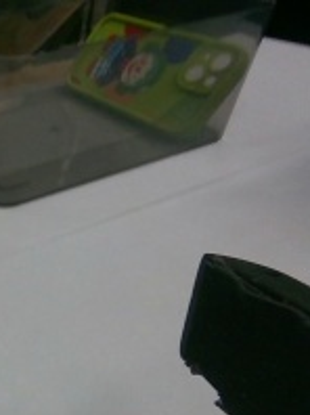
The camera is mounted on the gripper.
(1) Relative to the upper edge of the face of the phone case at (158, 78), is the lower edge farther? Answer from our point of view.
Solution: Yes.
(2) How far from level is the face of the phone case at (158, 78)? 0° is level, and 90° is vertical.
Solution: 89°.
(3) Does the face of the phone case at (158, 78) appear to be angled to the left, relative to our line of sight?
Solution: No.
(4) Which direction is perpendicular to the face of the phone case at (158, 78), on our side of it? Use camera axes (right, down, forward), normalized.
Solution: [0.73, 0.47, -0.49]
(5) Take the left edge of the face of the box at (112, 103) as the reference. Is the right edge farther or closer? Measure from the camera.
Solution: Farther.
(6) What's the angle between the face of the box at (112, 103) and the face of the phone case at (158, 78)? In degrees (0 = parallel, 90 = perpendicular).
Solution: 1°.
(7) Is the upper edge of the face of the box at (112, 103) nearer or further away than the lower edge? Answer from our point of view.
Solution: Nearer.
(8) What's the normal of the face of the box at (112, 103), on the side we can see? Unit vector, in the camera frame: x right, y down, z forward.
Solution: [0.71, 0.49, -0.50]
